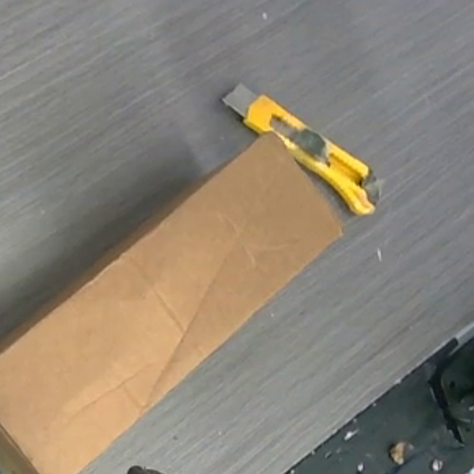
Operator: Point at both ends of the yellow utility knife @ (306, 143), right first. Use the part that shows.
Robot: (383, 202) and (232, 88)
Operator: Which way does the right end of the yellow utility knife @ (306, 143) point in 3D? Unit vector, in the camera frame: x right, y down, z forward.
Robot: (0.70, 0.51, 0.51)
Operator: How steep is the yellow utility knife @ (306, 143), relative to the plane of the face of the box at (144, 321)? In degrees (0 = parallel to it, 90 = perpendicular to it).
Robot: 8 degrees
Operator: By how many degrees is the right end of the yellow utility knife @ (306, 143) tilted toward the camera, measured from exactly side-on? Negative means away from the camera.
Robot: -31
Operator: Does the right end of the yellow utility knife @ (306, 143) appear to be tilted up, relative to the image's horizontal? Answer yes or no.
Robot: no
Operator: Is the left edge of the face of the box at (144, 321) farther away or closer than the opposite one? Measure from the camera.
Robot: closer
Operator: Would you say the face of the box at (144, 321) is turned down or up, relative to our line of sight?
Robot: up
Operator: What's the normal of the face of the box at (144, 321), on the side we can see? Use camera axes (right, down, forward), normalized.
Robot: (0.57, -0.28, -0.77)
